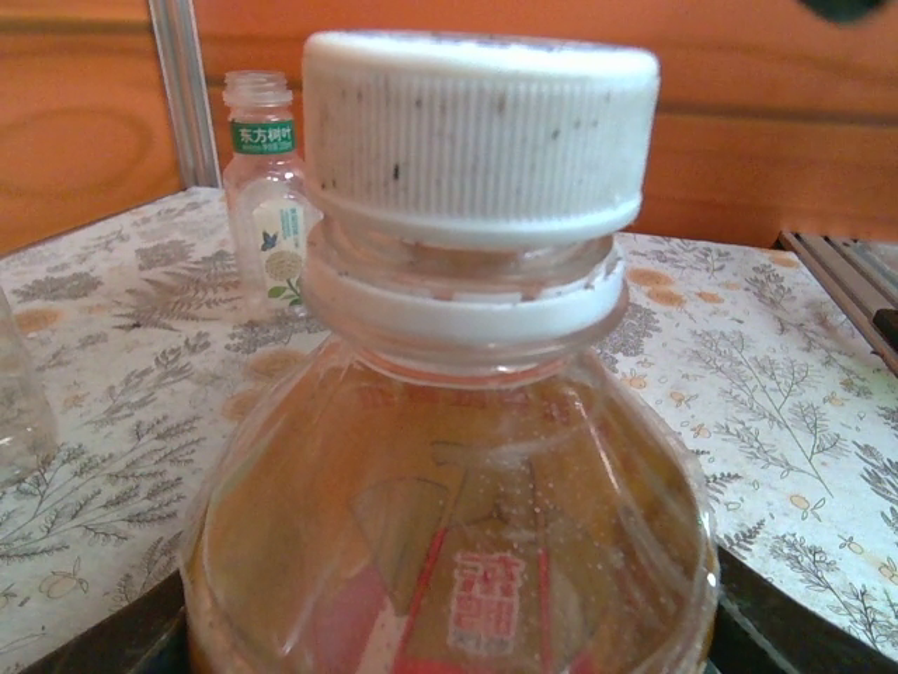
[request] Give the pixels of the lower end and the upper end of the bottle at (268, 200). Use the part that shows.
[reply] (272, 319) and (263, 71)
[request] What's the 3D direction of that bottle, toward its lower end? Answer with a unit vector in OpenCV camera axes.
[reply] [-0.07, 0.93, 0.35]
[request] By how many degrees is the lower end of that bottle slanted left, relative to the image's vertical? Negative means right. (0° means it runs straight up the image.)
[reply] -2
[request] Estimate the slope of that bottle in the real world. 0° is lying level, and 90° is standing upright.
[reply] 81 degrees
